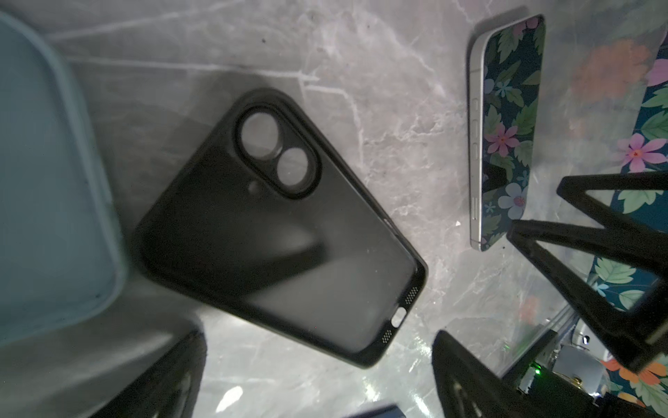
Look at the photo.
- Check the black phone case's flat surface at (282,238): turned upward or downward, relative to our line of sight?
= Down
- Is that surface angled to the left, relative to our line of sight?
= No
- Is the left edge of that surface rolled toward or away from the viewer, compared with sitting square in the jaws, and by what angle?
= 30° toward
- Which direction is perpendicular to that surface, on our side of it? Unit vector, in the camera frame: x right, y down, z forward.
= x=0.55, y=0.23, z=-0.80
